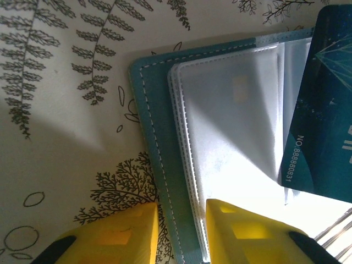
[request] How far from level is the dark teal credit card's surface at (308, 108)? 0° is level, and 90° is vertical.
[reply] 65°
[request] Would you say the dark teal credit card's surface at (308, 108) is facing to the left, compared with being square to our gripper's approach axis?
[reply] Yes
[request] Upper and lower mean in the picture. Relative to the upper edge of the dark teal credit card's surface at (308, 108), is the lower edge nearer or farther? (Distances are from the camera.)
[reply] Farther
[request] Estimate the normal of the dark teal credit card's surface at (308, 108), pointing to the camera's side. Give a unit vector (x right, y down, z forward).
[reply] (-0.58, 0.34, -0.74)
